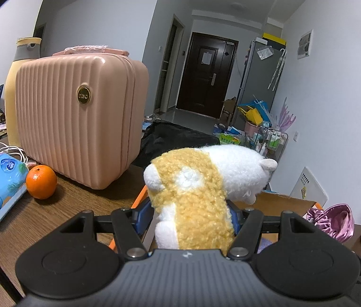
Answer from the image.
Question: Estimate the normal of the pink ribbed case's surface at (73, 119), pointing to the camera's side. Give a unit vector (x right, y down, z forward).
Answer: x=-0.21, y=0.39, z=-0.90

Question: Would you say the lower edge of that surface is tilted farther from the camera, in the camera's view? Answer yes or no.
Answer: yes

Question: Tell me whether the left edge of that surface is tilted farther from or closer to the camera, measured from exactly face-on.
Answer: farther from the camera

